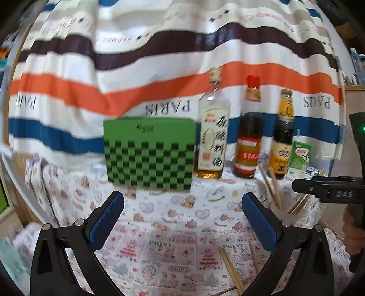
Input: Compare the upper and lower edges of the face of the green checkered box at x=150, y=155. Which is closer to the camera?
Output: Upper
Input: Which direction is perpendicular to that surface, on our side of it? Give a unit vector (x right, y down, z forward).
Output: (0.01, 0.26, -0.97)
